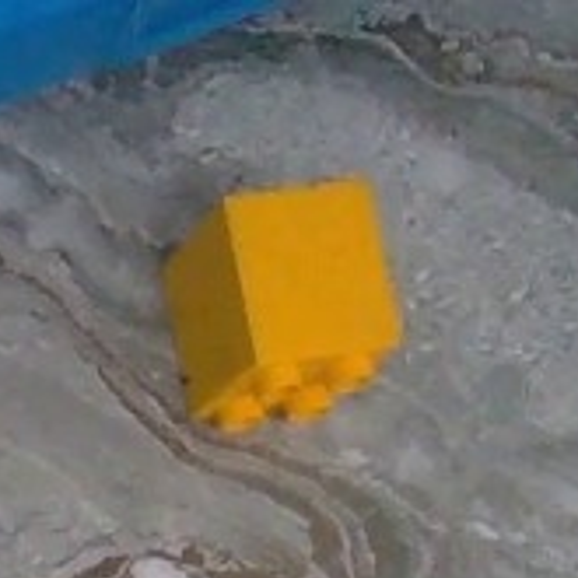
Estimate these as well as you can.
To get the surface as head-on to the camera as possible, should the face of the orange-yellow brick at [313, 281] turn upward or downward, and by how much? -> turn it downward by 27 degrees
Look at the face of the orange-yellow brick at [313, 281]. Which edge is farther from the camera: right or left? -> the right edge
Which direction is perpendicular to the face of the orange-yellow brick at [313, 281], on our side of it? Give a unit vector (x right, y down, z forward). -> (0.40, -0.42, -0.82)
